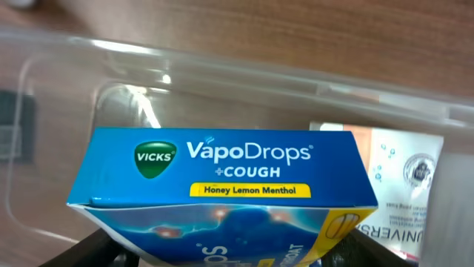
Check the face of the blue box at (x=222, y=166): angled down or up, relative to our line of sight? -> Up
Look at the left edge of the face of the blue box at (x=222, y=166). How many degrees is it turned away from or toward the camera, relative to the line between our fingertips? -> 0 degrees
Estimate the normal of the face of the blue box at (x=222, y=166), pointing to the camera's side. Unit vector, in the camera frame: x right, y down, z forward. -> (0.00, -0.58, -0.81)
